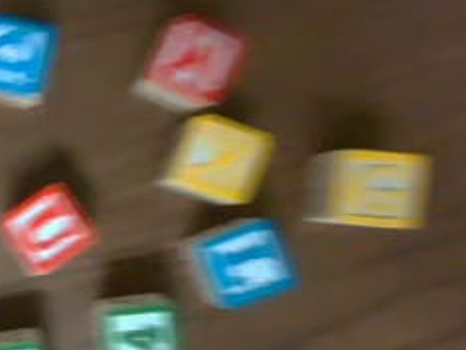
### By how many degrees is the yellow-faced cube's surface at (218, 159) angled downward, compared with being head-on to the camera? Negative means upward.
-3

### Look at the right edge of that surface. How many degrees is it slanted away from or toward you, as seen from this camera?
Away by 14 degrees.

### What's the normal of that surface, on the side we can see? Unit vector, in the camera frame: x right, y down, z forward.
x=0.27, y=-0.02, z=-0.96

